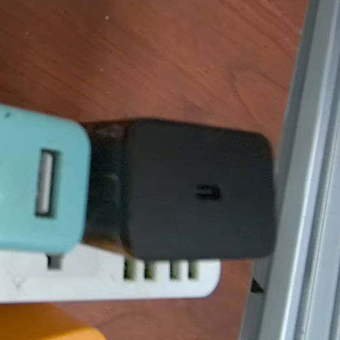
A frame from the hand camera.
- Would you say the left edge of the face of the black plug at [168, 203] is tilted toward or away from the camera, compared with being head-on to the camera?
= toward
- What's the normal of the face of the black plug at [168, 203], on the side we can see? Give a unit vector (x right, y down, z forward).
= (0.75, 0.05, -0.65)
